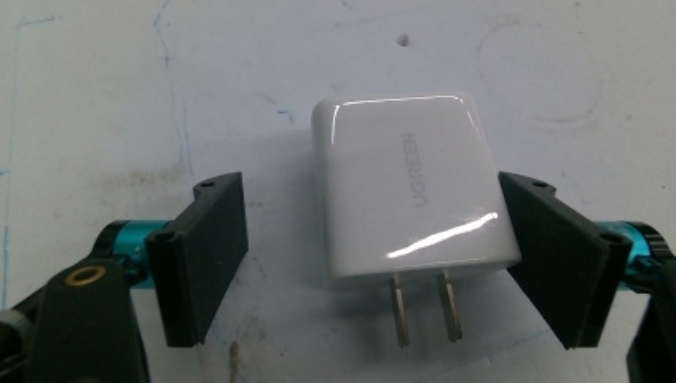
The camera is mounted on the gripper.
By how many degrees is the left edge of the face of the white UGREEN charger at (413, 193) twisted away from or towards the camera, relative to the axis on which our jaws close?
towards by 4 degrees

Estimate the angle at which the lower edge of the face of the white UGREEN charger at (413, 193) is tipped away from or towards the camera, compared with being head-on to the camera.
towards by 23 degrees

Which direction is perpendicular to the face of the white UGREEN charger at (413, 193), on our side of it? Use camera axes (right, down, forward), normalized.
(0.06, -0.38, -0.92)

